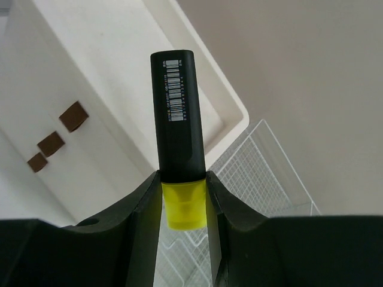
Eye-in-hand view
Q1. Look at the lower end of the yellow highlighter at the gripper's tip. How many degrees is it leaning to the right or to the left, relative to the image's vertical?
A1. 5° to the right

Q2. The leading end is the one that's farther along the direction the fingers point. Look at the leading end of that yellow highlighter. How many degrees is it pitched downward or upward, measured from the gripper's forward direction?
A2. 46° upward

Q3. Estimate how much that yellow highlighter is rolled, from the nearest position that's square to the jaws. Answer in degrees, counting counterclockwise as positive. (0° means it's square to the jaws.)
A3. 6

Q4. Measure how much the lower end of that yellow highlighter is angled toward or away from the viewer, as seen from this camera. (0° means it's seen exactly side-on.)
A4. 5° away from the viewer

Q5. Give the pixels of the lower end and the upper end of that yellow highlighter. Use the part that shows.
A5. column 188, row 230 and column 172, row 50

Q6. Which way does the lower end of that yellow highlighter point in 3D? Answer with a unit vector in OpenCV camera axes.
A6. x=0.08, y=0.99, z=0.10

